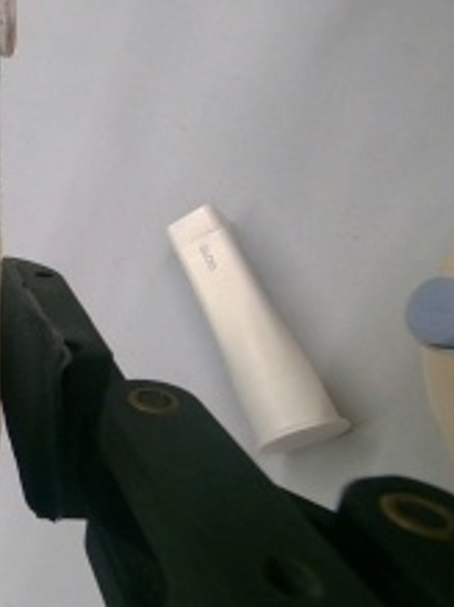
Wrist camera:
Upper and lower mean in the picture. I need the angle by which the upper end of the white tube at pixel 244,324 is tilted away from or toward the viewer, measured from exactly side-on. 21° away from the viewer
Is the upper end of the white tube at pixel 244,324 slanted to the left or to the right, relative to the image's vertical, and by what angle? 28° to the left
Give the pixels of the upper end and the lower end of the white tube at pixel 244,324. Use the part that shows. 187,214 and 307,443
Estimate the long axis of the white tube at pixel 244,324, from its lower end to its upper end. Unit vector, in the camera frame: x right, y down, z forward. x=-0.40, y=-0.84, z=0.38
